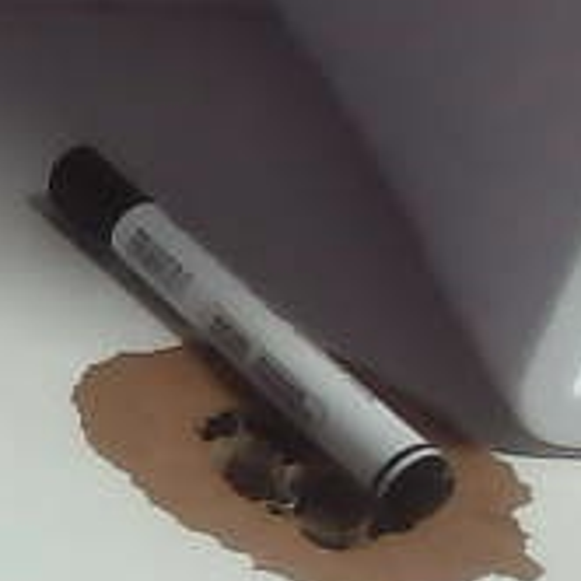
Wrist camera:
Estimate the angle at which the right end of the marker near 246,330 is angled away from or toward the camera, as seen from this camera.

Toward by 39°.

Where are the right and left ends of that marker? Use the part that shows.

442,501 and 55,164

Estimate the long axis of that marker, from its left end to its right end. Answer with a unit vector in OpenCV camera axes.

x=0.60, y=0.52, z=-0.61

